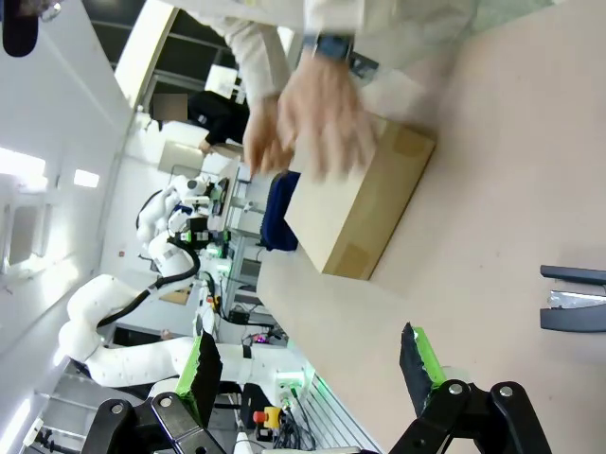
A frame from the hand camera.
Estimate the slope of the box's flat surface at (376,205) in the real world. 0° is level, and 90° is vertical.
87 deg
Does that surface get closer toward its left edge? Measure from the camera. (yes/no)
Yes
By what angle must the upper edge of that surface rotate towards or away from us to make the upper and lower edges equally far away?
Turn it 27 deg away from us
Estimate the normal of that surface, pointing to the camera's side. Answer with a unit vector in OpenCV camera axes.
x=0.28, y=0.46, z=-0.84
